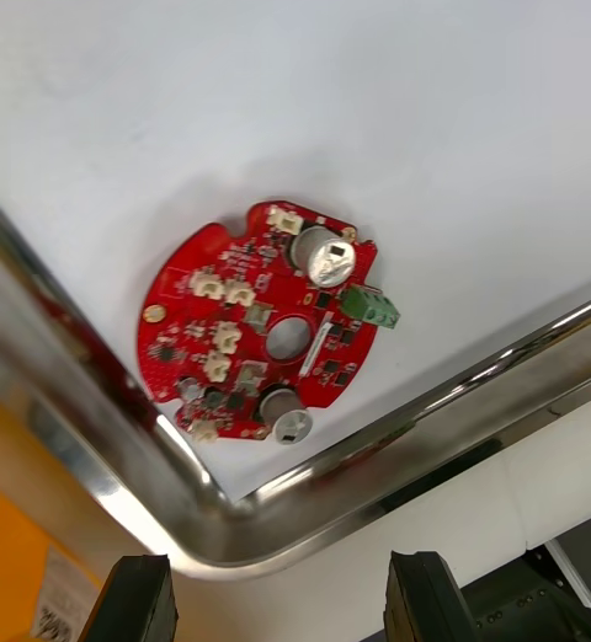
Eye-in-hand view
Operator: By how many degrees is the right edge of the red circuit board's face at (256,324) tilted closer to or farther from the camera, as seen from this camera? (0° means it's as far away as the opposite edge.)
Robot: 22 deg farther from the camera
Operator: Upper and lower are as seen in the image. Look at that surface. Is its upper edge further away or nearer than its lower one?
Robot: nearer
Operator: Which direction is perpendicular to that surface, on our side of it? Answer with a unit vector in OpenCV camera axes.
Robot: x=0.40, y=0.44, z=-0.81
